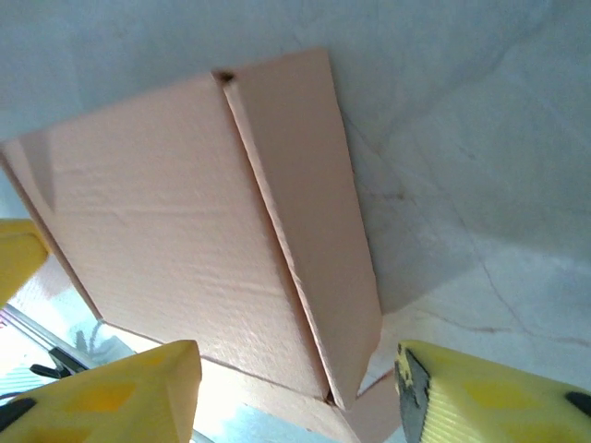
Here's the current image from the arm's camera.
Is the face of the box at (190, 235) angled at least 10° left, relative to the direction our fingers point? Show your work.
Normal (right, down, forward): x=-0.51, y=0.48, z=-0.71
Fingers: x=-0.01, y=-0.44, z=0.90
Result: yes
